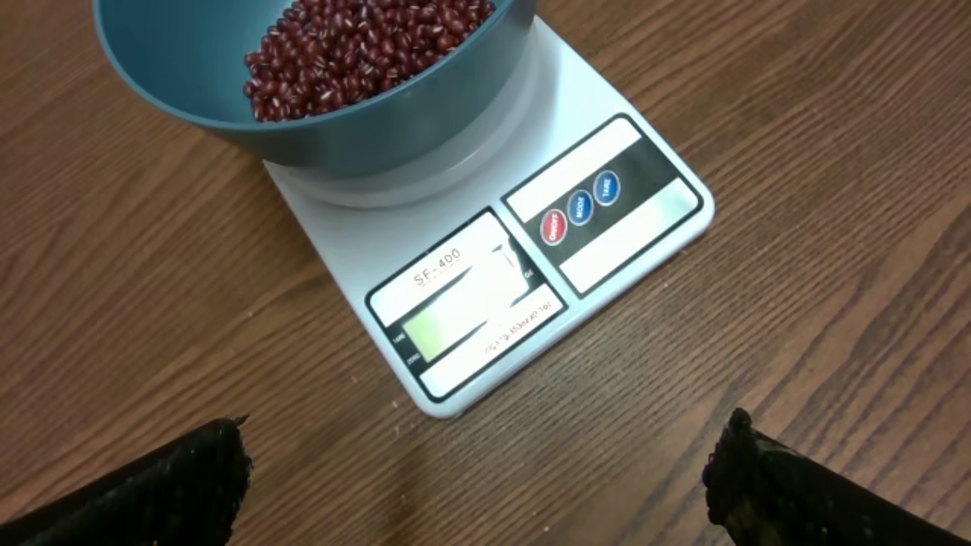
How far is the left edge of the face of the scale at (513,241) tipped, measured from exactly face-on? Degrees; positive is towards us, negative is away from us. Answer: -3
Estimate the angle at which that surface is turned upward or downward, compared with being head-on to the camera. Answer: 17 degrees upward
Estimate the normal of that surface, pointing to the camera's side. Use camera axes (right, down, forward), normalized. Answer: x=-0.10, y=-0.23, z=-0.97
